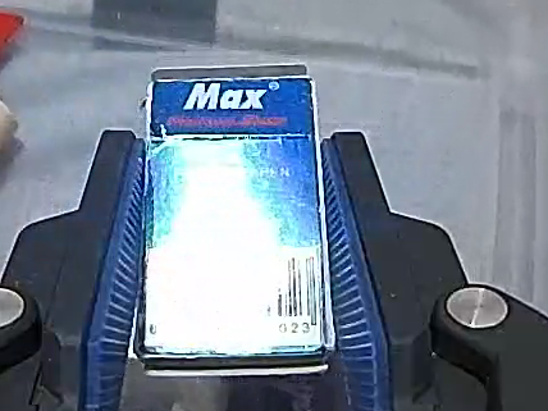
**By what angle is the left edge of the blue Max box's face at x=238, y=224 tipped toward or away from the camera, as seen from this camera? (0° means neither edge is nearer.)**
2 deg toward the camera

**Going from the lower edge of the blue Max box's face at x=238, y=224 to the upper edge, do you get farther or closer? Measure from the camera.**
Farther

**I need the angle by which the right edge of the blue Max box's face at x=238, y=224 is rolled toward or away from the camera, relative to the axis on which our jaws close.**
0 deg

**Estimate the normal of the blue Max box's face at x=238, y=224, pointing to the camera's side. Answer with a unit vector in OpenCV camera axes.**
(0.07, -0.42, -0.91)

